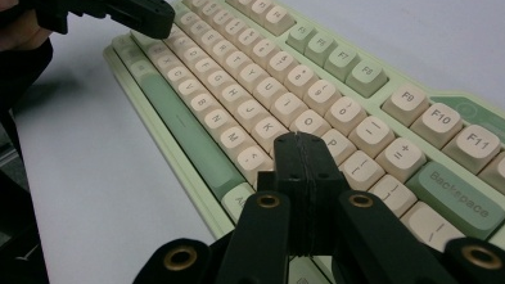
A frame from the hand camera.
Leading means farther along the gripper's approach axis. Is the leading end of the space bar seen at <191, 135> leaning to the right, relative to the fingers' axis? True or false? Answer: False
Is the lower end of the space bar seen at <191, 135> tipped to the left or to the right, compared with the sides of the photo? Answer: To the right
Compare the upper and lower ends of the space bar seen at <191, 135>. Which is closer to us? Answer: The lower end
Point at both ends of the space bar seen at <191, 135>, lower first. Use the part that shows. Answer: <232, 190> and <146, 76>
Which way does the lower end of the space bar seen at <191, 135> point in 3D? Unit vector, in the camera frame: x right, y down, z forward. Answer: (0.57, 0.62, -0.54)
